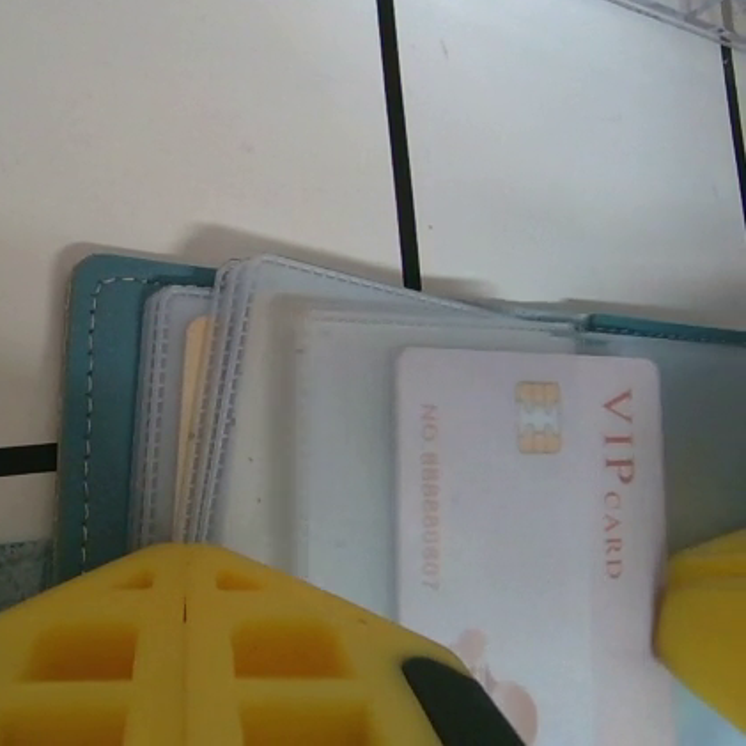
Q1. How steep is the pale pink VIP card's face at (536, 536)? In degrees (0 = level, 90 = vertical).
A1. 4 deg

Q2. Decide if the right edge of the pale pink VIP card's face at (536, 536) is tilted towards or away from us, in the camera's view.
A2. Away

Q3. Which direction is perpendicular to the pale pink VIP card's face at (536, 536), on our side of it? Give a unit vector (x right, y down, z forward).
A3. x=0.54, y=-0.03, z=-0.84

